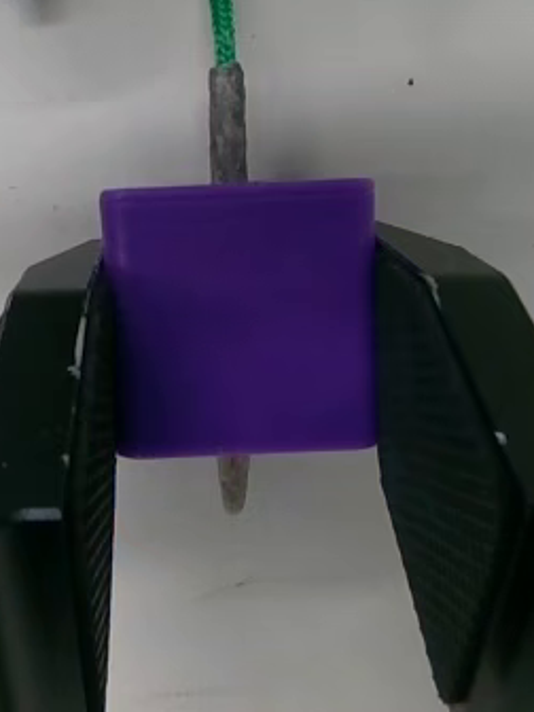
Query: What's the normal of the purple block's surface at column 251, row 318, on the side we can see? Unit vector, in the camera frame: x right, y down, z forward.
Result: [0.15, 0.23, -0.96]
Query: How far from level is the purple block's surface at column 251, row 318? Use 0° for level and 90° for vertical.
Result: 7°
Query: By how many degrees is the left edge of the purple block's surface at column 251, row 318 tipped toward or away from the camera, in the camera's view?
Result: toward the camera by 8°
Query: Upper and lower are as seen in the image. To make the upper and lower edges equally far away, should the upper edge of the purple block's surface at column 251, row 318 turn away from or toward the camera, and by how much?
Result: turn it away from the camera by 11°
